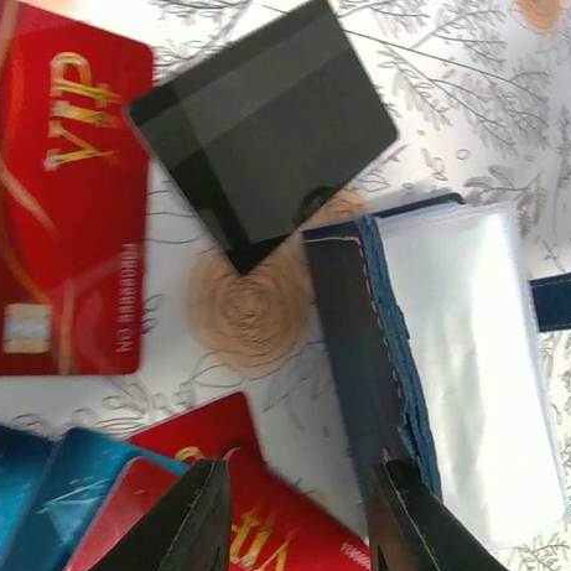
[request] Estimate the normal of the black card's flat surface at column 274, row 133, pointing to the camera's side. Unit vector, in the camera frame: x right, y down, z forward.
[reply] x=0.56, y=-0.07, z=-0.83
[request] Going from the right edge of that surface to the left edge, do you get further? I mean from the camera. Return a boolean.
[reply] false
